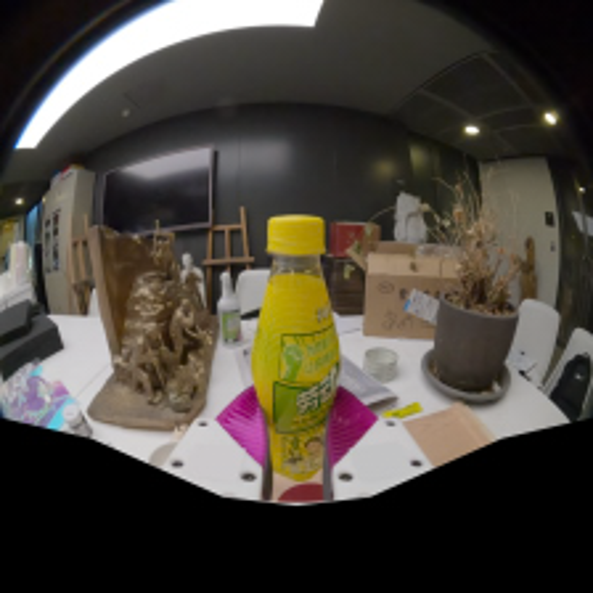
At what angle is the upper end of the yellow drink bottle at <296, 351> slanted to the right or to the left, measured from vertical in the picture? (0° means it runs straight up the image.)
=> 0°
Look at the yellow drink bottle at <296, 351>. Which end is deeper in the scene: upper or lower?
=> lower
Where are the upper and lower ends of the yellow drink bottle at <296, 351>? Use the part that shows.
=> <297, 217> and <295, 480>
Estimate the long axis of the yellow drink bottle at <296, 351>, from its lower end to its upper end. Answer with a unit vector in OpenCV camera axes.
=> x=0.00, y=-0.99, z=-0.16
